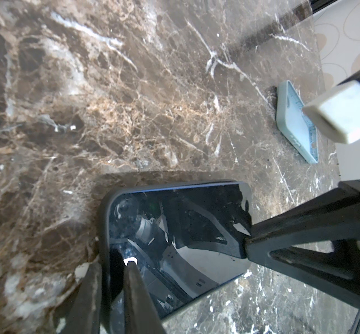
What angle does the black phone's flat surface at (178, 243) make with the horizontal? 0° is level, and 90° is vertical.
2 degrees
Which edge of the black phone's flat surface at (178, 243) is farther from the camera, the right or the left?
Right
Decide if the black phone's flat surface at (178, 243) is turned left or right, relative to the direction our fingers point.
Right
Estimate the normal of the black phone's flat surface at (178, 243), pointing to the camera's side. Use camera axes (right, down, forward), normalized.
(0.77, -0.08, -0.63)
